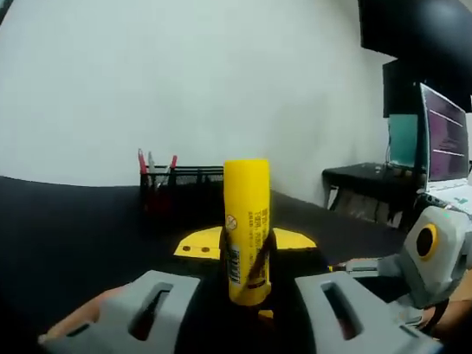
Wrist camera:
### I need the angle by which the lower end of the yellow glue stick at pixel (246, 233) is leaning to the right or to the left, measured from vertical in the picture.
left by 1°

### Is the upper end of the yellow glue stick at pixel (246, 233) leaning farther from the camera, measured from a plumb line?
yes

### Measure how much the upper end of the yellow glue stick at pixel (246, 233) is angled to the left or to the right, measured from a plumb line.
left by 4°

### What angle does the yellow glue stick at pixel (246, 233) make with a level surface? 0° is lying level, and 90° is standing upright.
79°

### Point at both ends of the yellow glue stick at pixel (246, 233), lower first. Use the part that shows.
(244, 306) and (247, 159)

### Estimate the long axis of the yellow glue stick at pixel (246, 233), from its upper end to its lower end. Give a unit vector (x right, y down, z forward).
x=-0.02, y=1.00, z=0.06

